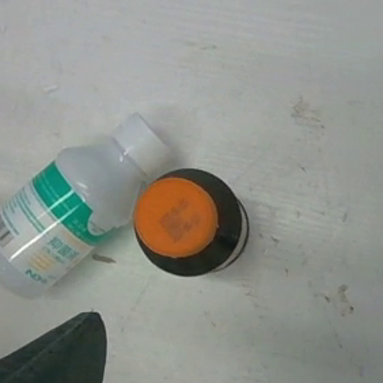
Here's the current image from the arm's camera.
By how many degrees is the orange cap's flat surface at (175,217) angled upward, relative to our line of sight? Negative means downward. 3
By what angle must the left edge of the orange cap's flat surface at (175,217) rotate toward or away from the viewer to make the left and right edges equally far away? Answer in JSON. {"turn": "toward", "degrees": 7}
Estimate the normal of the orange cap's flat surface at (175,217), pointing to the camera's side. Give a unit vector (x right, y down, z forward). x=-0.10, y=-0.09, z=-0.99
